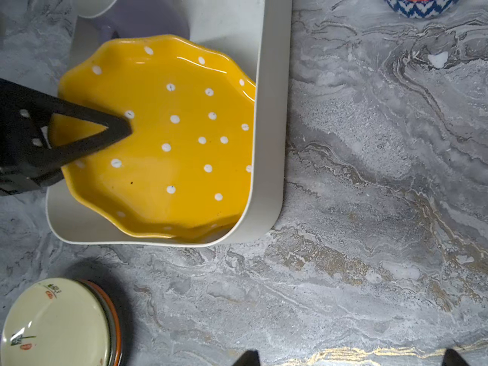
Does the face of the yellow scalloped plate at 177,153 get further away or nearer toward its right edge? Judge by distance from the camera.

nearer

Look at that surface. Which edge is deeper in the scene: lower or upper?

the upper edge

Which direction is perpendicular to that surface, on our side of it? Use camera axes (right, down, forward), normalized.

[-0.09, -0.23, -0.97]

